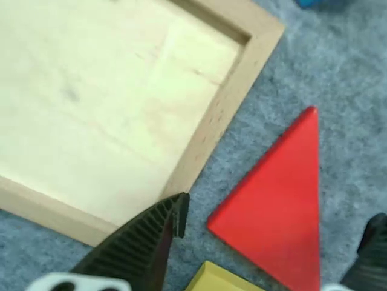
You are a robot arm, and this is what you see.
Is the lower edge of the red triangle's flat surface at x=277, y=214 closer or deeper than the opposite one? deeper
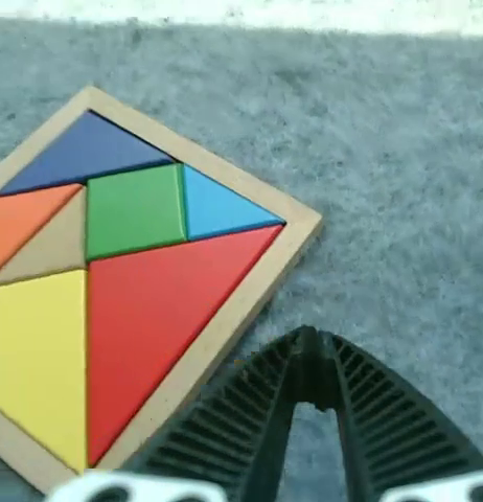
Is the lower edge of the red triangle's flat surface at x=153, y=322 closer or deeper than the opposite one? closer
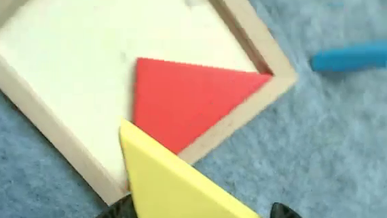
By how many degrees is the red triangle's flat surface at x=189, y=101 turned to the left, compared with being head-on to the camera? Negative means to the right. -6
